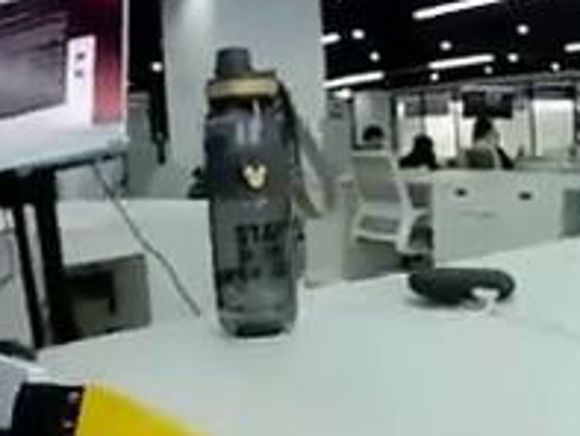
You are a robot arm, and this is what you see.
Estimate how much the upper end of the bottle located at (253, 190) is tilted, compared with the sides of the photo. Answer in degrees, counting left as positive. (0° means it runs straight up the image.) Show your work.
Ends: upper (247, 46); lower (261, 335)
Result: 3

